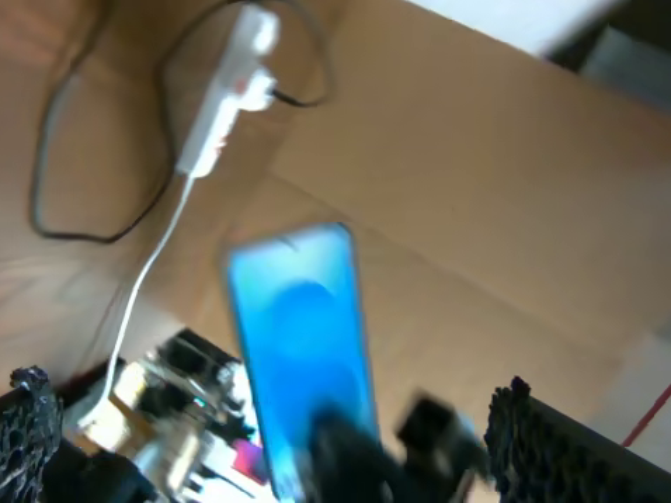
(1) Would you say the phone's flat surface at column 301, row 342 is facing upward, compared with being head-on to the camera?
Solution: No
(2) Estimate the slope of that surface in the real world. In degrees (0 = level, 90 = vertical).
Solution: 58°
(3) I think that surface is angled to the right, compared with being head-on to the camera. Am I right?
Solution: Yes
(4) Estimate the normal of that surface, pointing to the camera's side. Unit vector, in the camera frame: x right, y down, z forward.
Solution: x=0.50, y=0.16, z=-0.85
